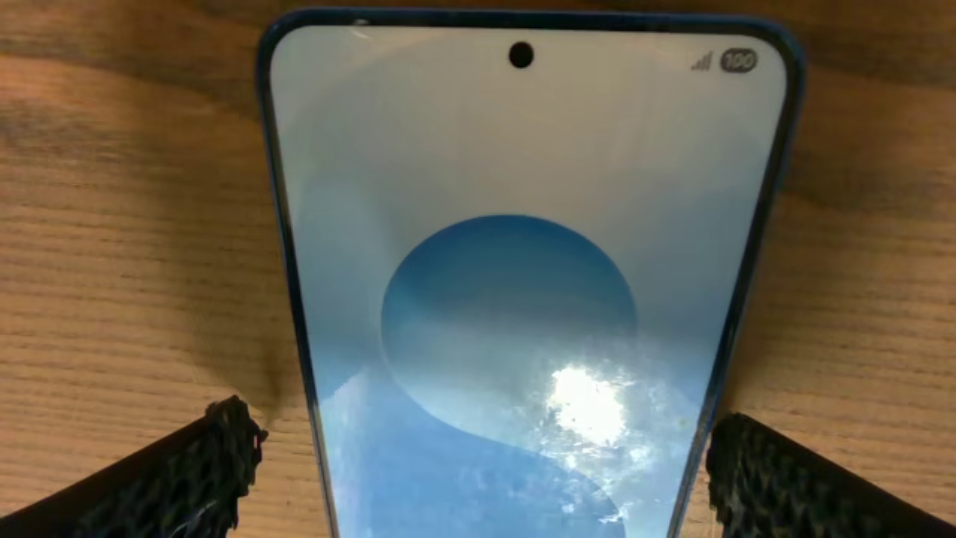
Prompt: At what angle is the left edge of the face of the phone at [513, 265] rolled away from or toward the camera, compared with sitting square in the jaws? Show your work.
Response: Normal (right, down, forward): (-0.08, 0.40, -0.91)
Line between the fingertips: (1.00, 0.01, -0.01)
Result: away from the camera by 4°

